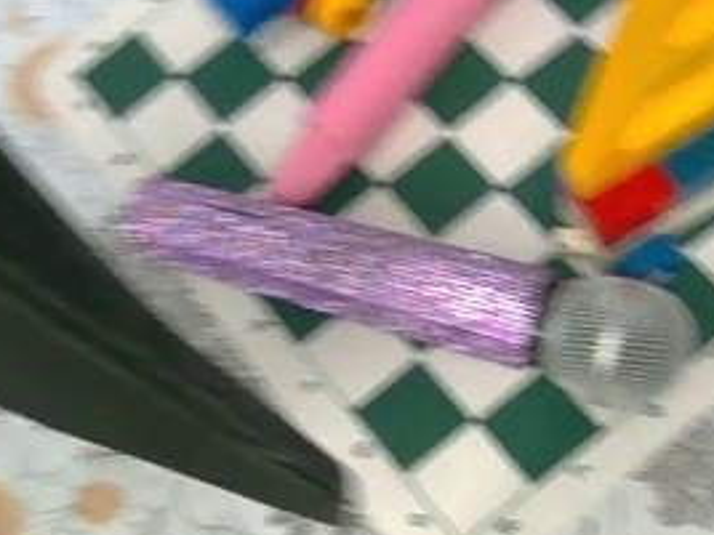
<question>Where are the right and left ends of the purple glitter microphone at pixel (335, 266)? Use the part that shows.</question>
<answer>(543, 324) and (124, 207)</answer>
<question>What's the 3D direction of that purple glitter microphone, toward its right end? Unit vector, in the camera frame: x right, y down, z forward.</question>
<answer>(0.91, 0.25, -0.33)</answer>
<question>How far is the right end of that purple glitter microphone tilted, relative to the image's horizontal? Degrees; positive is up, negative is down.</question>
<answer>-16</answer>
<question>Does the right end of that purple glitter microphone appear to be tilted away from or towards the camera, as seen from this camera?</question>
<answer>towards</answer>
